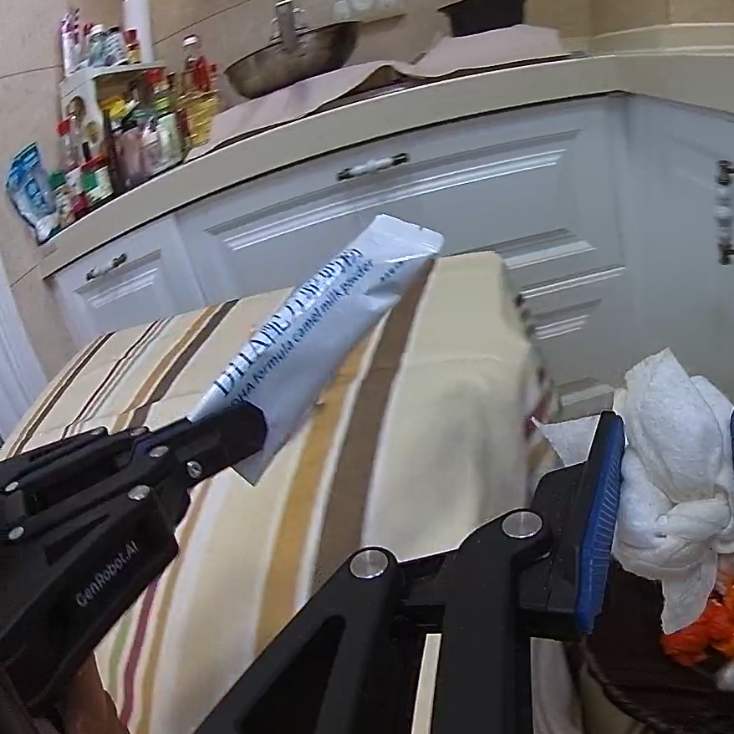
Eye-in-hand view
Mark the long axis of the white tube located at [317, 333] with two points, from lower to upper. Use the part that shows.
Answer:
[226, 461] and [423, 215]
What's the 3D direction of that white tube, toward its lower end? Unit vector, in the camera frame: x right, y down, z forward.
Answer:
[-0.58, 0.74, -0.34]
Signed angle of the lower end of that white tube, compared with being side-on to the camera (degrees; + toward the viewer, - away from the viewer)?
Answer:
21
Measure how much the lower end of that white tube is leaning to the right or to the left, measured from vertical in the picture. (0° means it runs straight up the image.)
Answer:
39° to the left
